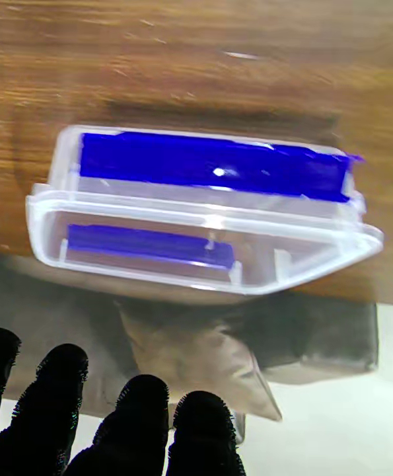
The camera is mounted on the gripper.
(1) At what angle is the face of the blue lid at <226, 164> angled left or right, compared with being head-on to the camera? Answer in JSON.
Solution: {"direction": "right", "degrees": 21}
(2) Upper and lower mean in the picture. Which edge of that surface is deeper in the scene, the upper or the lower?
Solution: the upper edge
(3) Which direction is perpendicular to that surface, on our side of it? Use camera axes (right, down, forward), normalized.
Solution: x=0.30, y=-0.14, z=-0.94
